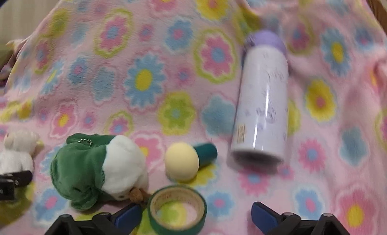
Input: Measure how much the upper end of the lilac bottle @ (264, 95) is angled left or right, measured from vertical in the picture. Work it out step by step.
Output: Ends: upper (266, 30); lower (256, 162)
Result: Right by 5°.
